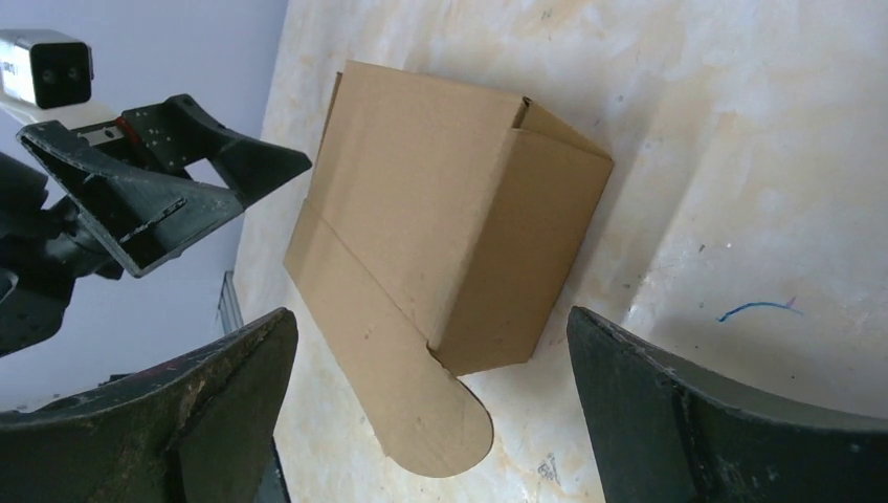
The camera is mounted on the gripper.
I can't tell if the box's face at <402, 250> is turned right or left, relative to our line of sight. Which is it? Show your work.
Normal (right, down, forward): x=-0.80, y=-0.13, z=-0.59
Result: left
